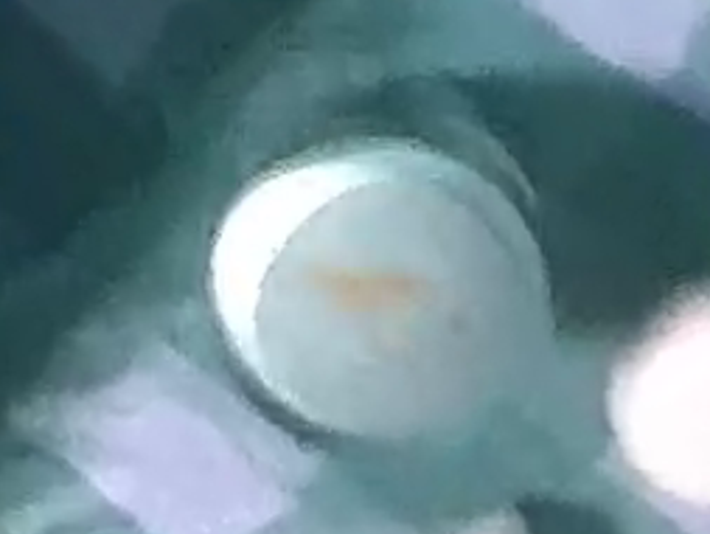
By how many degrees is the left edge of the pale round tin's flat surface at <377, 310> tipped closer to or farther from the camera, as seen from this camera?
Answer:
5 deg farther from the camera
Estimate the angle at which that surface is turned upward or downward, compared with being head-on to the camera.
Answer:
14 deg downward
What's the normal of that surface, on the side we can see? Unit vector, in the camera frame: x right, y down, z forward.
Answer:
[-0.09, 0.21, -0.97]
